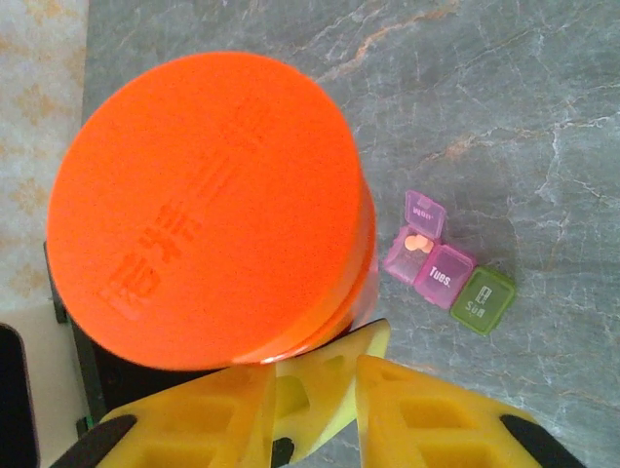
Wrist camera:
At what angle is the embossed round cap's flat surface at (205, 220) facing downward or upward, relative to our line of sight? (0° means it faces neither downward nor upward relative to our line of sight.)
up by 18°
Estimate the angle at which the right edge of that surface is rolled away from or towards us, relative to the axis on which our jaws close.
towards by 6°
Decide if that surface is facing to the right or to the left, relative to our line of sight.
left
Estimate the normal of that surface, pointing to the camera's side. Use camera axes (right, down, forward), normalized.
[-0.13, -0.25, -0.96]
